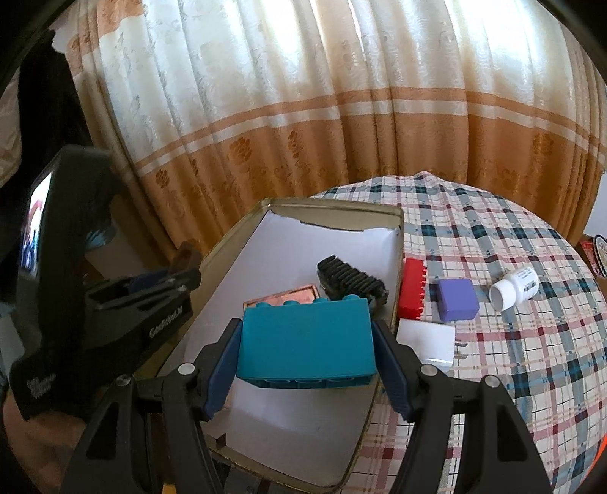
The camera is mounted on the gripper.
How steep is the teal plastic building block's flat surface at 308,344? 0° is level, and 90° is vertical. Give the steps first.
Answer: Normal (right, down, forward): (-0.18, -0.64, -0.75)
Up: (-0.18, -0.77, -0.61)
Result: 11 degrees.
